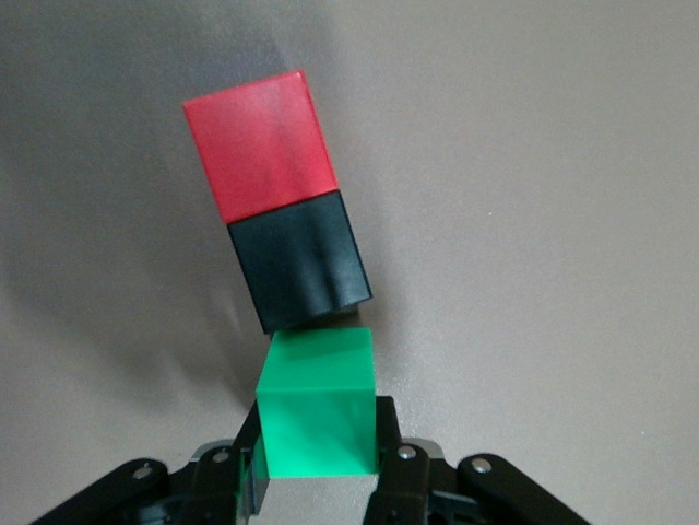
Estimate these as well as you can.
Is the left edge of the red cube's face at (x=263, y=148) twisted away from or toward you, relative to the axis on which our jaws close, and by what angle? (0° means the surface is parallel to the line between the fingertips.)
toward me by 6 degrees
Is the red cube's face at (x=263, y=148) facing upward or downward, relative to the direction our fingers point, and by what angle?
0 degrees
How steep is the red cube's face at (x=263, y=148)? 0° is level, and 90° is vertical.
3 degrees
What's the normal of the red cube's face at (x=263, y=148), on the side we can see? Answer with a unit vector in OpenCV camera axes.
x=0.10, y=0.11, z=-0.99
